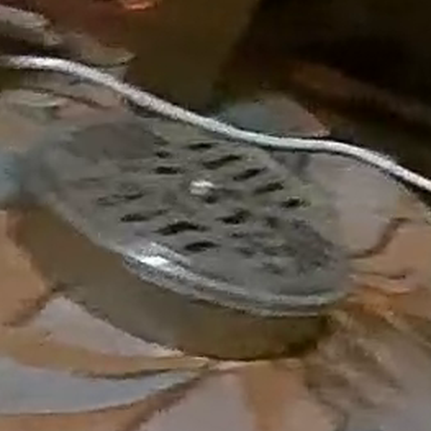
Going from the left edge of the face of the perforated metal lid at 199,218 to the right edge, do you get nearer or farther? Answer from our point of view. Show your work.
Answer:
Normal (right, down, forward): x=0.40, y=-0.80, z=-0.45
Result: farther
